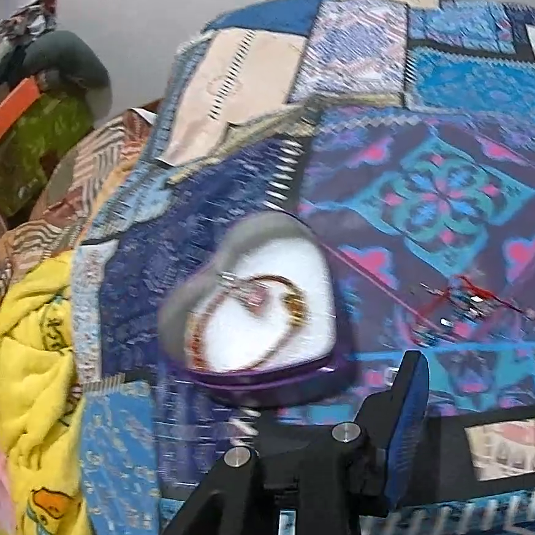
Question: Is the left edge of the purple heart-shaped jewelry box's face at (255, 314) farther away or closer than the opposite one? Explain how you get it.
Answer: Normal (right, down, forward): x=-0.38, y=-0.60, z=-0.71
Result: farther away

